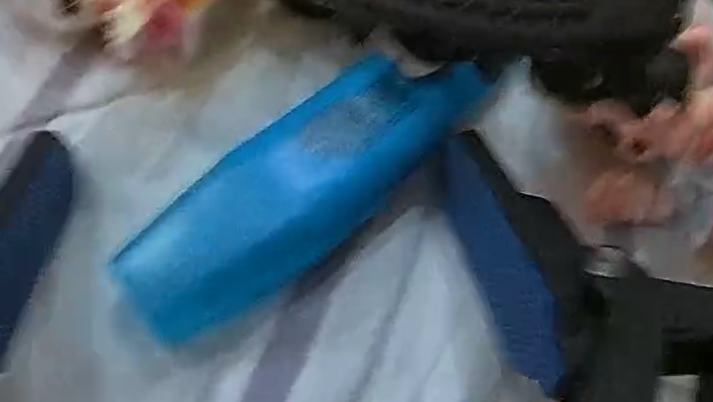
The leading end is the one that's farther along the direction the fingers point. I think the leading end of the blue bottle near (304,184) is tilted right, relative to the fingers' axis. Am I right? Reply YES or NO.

YES

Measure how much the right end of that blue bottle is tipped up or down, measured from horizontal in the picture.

38° up

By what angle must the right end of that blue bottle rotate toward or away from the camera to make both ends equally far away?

turn it 19° toward the camera

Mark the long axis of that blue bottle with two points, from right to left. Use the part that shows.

(465,48) and (133,307)

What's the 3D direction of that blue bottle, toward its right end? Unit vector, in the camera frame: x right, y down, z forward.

[0.71, -0.61, 0.34]

